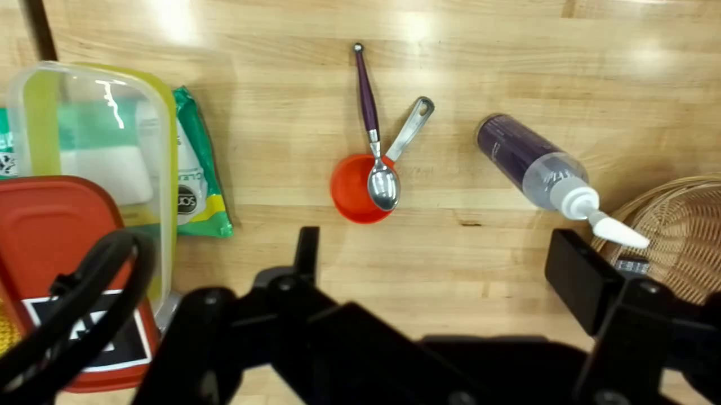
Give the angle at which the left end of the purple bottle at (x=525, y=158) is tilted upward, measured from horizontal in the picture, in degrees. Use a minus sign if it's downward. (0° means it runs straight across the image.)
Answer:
39
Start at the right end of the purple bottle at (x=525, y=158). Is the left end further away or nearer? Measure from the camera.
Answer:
further away
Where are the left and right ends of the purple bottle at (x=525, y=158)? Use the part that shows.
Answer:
(x=481, y=122) and (x=572, y=195)
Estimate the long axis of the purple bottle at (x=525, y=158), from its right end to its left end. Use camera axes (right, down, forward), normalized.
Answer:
(-0.10, -0.46, 0.88)
